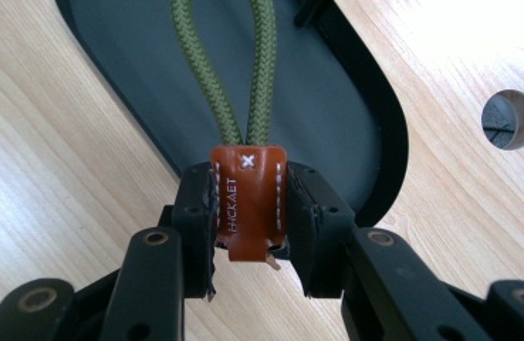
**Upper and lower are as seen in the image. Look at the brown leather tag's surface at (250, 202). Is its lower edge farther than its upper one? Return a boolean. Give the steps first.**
Normal (right, down, forward): [0.08, 0.12, -0.99]
Result: True

